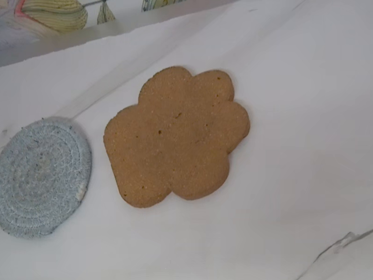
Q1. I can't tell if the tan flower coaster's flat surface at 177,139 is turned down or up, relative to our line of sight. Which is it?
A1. up

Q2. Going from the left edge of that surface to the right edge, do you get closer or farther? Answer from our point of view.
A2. closer

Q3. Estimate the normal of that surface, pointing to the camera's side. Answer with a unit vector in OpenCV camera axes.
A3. x=-0.32, y=-0.53, z=-0.79

